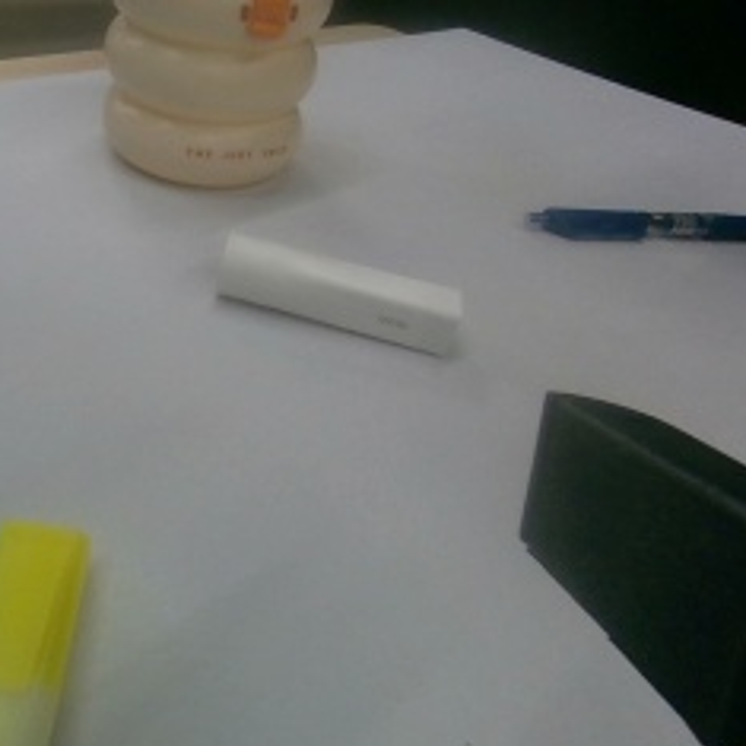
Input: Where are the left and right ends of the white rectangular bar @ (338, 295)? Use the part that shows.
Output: (217, 264) and (467, 328)
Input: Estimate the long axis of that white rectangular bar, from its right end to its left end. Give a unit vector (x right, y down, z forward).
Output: (-0.95, -0.27, -0.12)
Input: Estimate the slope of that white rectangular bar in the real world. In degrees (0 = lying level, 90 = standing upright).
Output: 1°.
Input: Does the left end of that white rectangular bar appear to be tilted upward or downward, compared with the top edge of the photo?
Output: Up.
